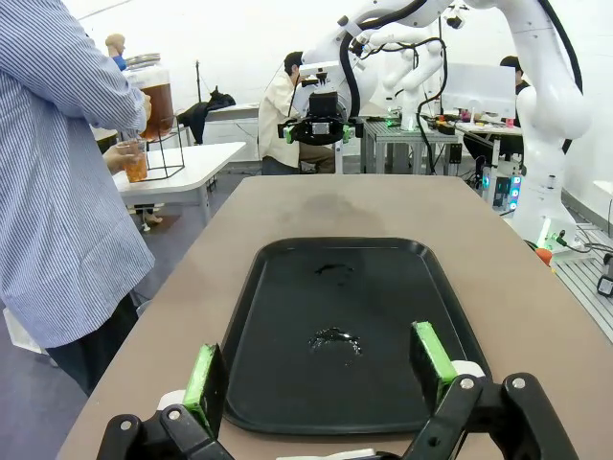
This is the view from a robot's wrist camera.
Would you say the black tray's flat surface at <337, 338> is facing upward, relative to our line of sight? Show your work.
Normal (right, down, forward): x=-0.02, y=-0.90, z=-0.44
Result: yes
